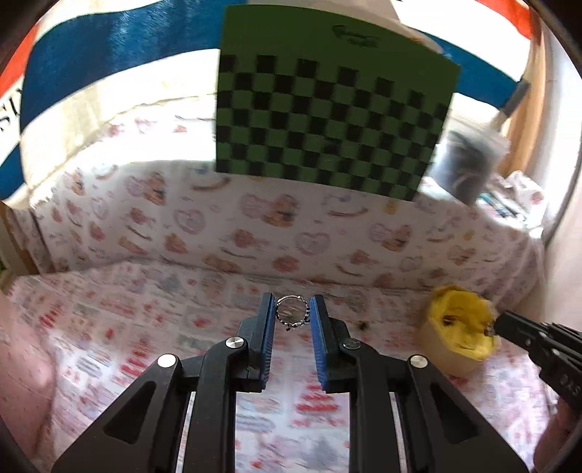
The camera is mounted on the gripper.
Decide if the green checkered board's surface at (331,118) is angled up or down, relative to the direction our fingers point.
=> down
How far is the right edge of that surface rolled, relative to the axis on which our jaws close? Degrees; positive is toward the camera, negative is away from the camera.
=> 1
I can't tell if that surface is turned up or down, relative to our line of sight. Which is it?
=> down
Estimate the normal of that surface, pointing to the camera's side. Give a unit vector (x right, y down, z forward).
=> [-0.01, 0.66, -0.75]
